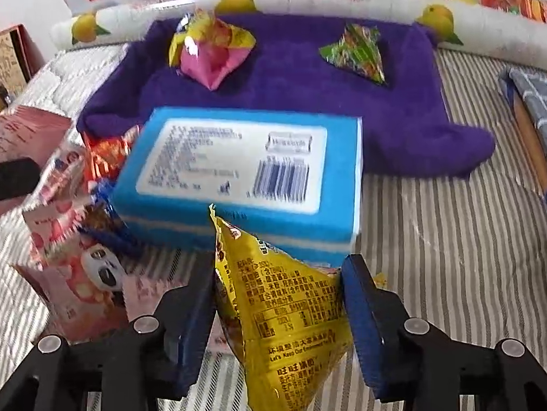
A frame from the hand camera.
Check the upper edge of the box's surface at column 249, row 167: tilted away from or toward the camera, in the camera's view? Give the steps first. Normal (right, down, forward): [-0.09, -0.51, -0.86]
Result: away from the camera
